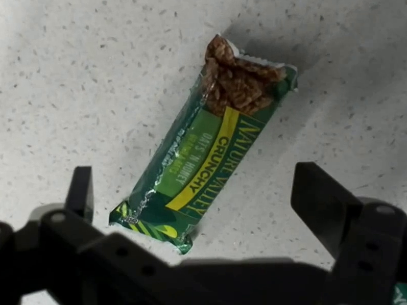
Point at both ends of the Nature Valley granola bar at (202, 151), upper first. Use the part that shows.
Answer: (263, 50) and (143, 247)
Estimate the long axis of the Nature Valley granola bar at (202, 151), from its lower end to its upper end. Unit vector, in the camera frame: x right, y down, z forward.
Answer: x=0.50, y=-0.83, z=-0.26
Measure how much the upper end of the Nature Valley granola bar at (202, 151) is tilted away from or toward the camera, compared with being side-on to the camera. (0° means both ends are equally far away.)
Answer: 16° toward the camera
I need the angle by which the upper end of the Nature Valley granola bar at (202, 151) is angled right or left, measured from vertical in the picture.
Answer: 31° right
